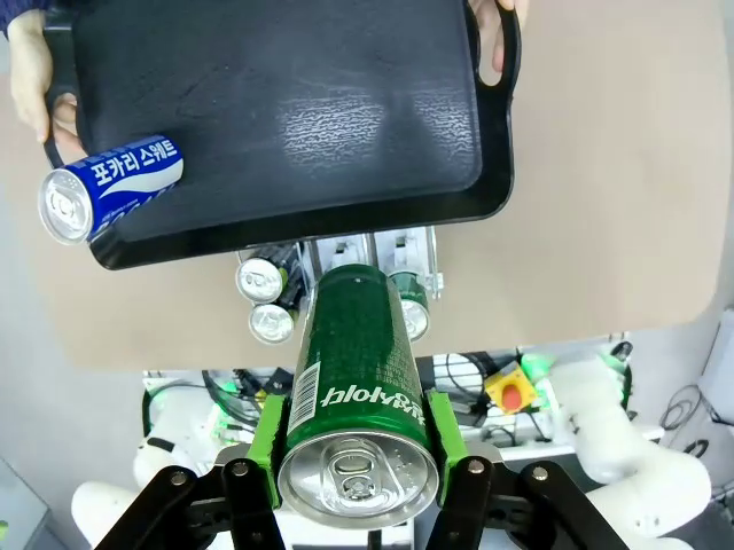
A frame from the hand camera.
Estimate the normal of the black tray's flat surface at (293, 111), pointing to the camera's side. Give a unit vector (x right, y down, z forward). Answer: (-0.03, 0.45, -0.89)
